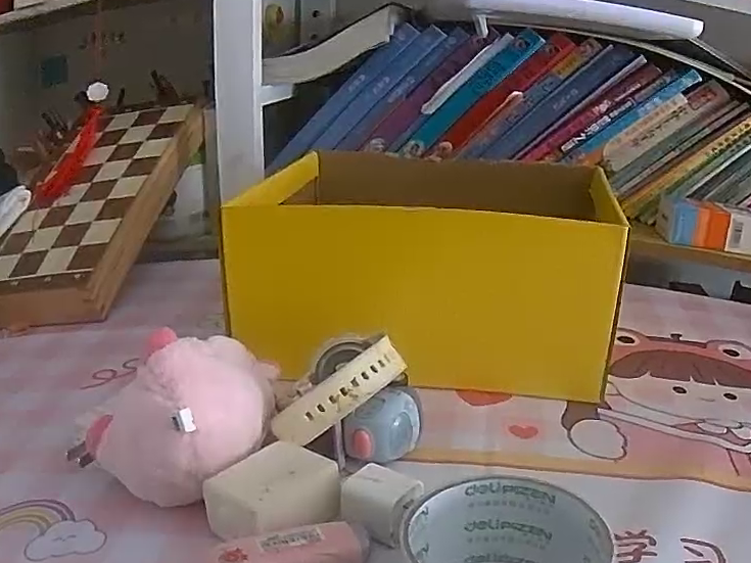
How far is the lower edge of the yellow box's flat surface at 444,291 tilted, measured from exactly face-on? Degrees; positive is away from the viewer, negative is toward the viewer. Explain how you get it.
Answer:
Normal (right, down, forward): x=-0.17, y=0.33, z=-0.93
Result: 20
